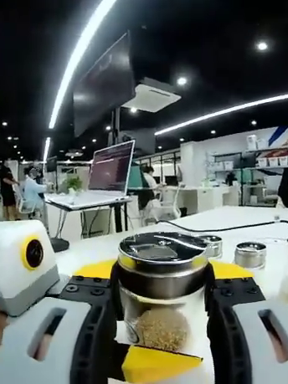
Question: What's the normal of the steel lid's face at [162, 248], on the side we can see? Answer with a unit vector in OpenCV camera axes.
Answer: [0.02, -0.99, -0.15]

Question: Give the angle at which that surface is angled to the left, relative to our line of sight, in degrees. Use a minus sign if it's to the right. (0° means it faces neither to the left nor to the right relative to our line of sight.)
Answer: -4

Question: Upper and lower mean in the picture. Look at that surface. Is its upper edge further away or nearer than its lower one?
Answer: further away

